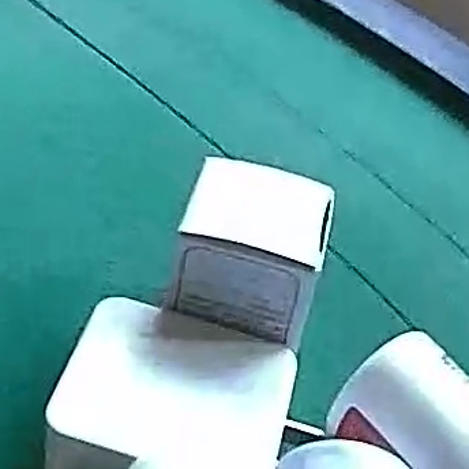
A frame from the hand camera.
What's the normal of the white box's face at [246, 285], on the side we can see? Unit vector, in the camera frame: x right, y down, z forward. (-0.20, 0.47, -0.86)
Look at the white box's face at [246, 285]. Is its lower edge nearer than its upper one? No.
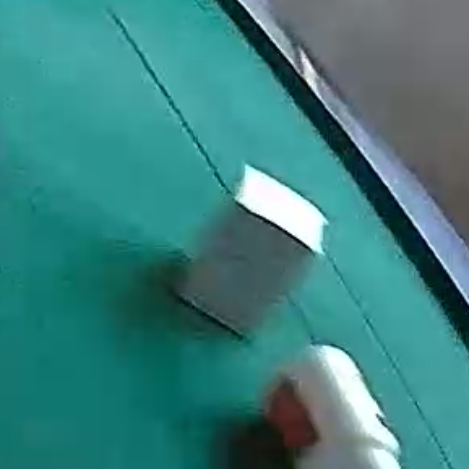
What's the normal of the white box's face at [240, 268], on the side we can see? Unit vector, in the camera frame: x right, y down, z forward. (-0.10, 0.43, -0.90)
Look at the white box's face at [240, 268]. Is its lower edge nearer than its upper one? No.
